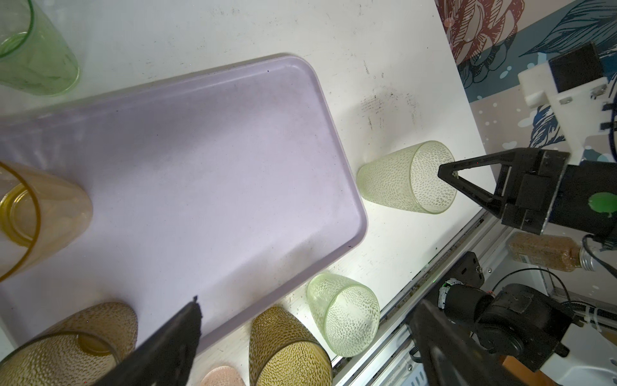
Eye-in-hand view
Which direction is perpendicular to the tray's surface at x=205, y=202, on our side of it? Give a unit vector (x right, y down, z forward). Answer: (0.38, -0.01, -0.93)
